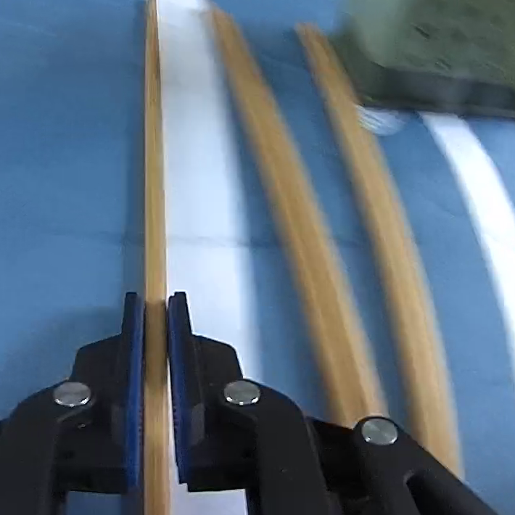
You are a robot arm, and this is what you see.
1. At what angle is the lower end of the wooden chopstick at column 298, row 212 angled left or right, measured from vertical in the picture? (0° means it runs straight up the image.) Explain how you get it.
Ends: lower column 360, row 422; upper column 214, row 7
Result: Right by 19°.
